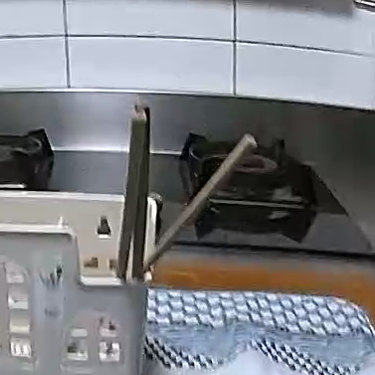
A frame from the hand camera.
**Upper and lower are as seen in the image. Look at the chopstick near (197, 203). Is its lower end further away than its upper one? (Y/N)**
Y

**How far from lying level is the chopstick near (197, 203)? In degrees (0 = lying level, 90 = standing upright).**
54 degrees

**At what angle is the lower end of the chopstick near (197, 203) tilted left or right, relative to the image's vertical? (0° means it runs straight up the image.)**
40 degrees left

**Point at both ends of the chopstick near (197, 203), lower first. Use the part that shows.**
(140, 270) and (252, 135)

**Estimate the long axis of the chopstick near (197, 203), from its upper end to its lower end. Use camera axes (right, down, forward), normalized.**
[-0.55, 0.67, 0.50]

